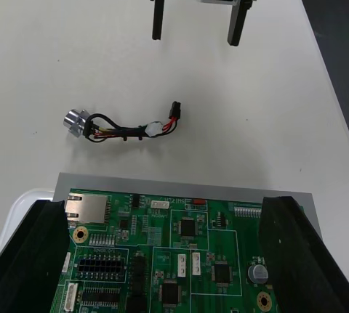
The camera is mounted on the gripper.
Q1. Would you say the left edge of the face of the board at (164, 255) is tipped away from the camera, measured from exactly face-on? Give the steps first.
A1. Normal (right, down, forward): [0.17, -0.34, -0.92]
Result: No.

